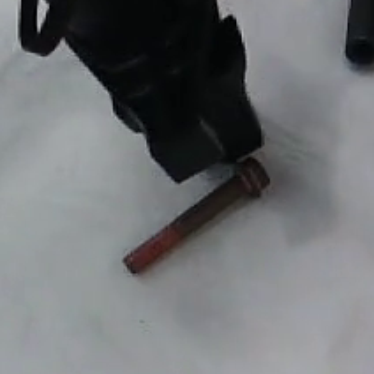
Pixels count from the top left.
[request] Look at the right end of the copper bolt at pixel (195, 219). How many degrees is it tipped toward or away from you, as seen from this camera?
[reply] Away from me by 14°.
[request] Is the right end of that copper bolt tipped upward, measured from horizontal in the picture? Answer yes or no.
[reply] Yes.
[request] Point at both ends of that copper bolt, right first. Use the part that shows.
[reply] (264, 169) and (127, 268)
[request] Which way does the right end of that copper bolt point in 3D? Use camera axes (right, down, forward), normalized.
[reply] x=0.79, y=-0.56, z=0.26
